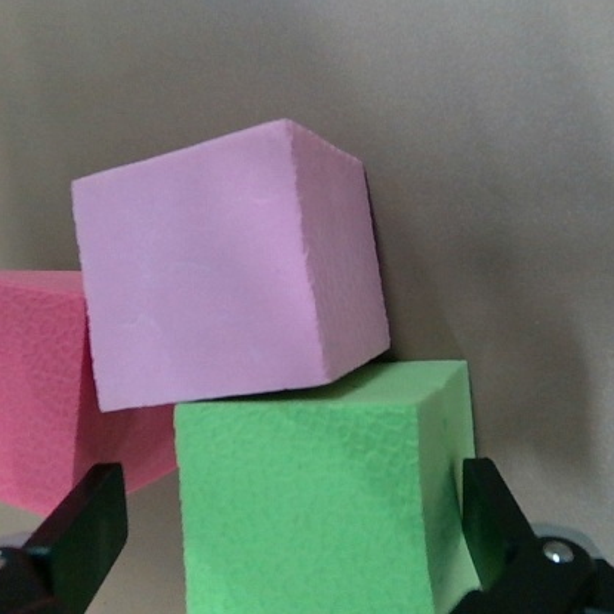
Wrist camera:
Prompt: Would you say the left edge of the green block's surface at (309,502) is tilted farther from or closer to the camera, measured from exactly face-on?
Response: farther from the camera

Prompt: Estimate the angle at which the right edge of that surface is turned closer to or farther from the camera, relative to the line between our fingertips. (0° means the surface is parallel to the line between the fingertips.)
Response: 19° closer to the camera

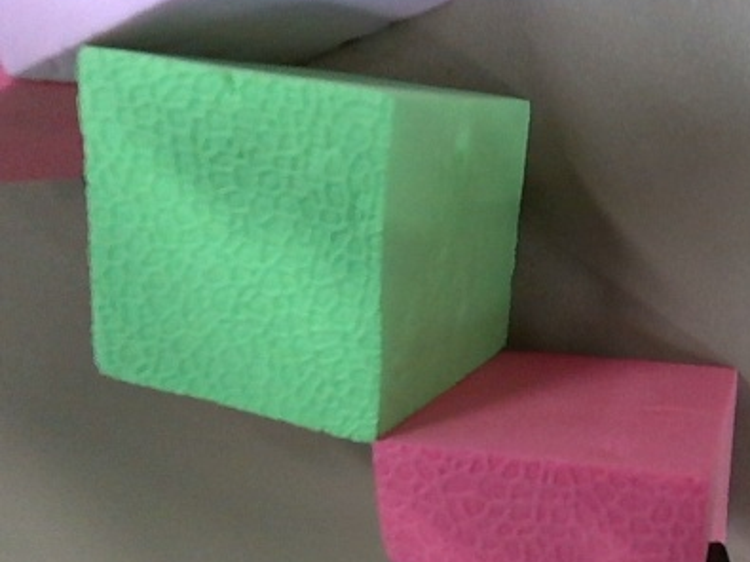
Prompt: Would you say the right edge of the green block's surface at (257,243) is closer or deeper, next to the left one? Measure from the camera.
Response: closer

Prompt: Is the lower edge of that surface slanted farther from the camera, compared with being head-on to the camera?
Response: yes

